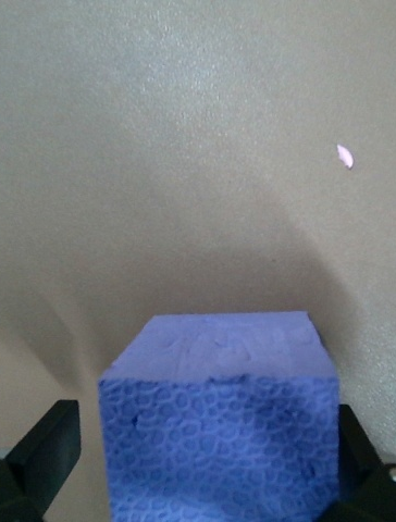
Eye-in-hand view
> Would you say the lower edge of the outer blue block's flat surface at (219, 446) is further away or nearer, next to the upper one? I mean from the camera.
further away
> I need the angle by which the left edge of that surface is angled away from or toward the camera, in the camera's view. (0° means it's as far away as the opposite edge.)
6° away
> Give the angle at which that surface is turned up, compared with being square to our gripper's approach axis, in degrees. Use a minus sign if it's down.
-3
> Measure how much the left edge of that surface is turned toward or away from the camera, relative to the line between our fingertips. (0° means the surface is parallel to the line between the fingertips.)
3° away
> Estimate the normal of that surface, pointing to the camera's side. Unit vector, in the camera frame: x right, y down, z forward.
(-0.14, 0.12, -0.98)
